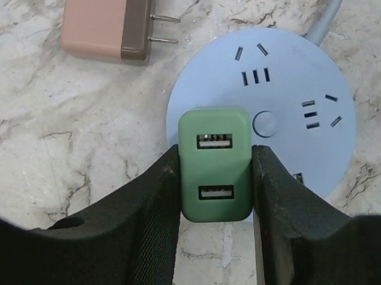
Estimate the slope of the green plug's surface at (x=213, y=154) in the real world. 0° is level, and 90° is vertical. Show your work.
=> Normal (right, down, forward): [-0.10, 0.06, -0.99]
Up: [0.05, 0.05, -1.00]
Result: 9 deg
